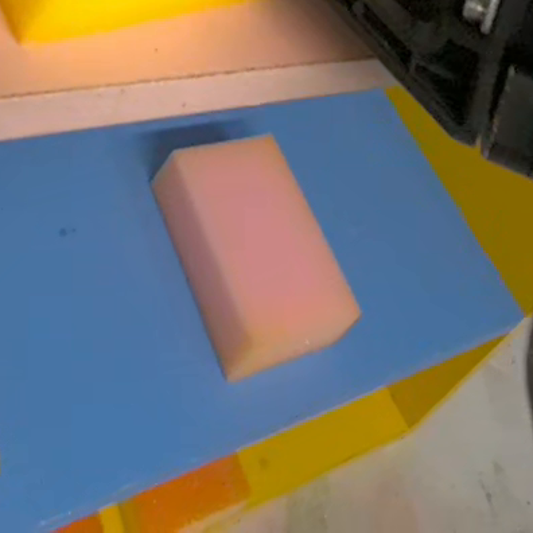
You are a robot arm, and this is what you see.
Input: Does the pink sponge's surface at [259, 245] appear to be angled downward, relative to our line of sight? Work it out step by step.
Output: Normal (right, down, forward): [0.48, -0.51, -0.71]
Result: no
